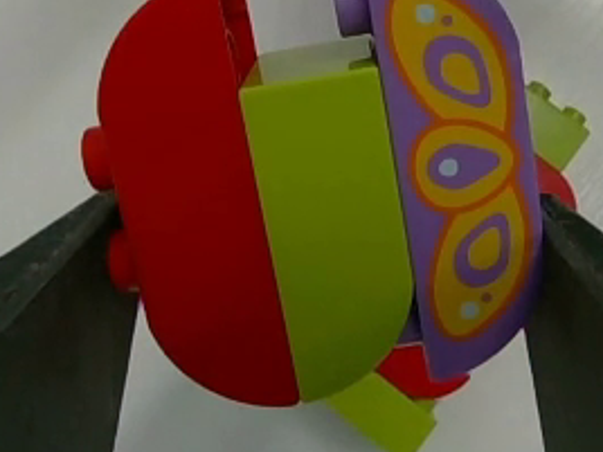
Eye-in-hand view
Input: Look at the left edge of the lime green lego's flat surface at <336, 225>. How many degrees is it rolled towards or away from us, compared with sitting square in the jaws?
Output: 1 degree away
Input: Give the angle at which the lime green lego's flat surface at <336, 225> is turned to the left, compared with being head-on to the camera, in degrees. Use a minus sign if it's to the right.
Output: 3
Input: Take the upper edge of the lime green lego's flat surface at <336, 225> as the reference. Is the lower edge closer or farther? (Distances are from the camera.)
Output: Farther
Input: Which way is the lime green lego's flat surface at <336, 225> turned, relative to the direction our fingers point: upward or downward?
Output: Up
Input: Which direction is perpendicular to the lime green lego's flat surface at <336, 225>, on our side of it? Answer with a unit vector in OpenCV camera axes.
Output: x=-0.08, y=0.36, z=-0.93
